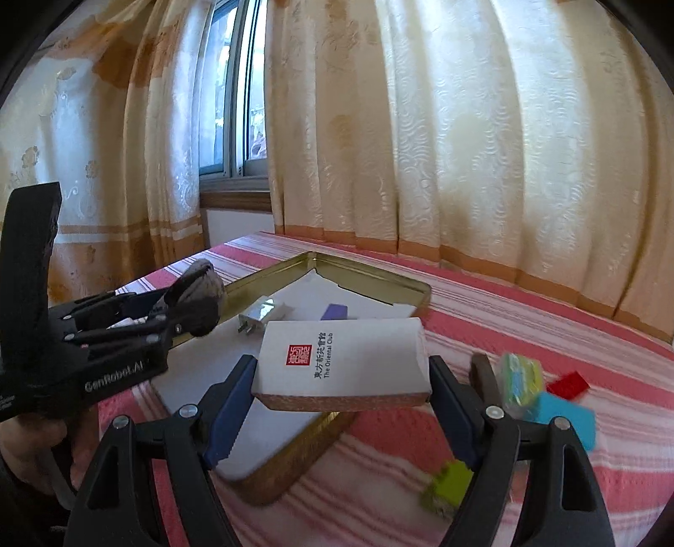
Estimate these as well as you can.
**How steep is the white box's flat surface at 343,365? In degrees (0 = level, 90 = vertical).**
21 deg

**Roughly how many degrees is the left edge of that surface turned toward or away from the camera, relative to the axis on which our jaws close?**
8 deg away

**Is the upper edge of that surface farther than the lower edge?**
yes

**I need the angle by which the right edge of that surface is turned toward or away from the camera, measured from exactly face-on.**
8 deg toward

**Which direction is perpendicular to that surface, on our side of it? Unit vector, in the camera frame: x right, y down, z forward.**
[-0.14, -0.72, -0.68]

